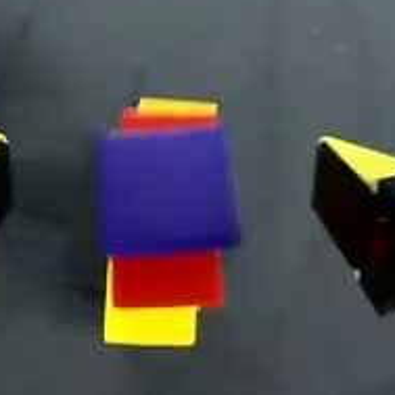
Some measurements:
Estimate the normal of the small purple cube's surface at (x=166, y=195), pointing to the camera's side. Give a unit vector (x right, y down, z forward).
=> (0.08, -0.14, -0.99)
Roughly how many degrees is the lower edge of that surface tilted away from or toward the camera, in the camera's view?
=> Toward the camera by 8°
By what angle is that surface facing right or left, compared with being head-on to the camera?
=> Right by 1°
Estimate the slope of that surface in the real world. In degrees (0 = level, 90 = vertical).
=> 1°
